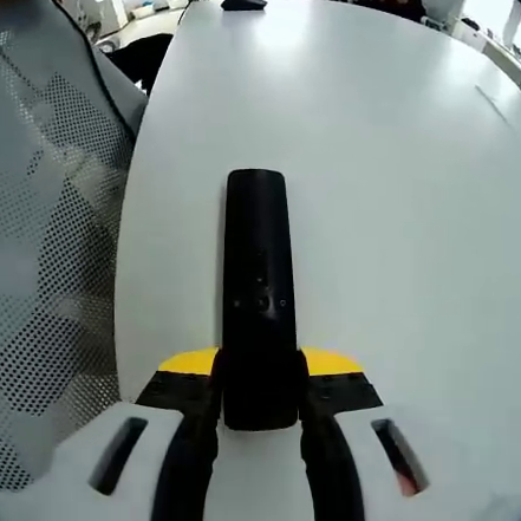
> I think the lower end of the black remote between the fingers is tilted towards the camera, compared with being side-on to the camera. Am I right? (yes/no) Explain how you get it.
Ends: lower (x=261, y=429); upper (x=257, y=170)
Axis, upper to lower (right, down, forward): x=0.02, y=0.94, z=-0.33
Result: yes
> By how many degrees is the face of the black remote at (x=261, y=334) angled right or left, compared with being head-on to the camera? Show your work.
Normal (right, down, forward): x=0.01, y=-0.34, z=-0.94
Result: right by 1 degree
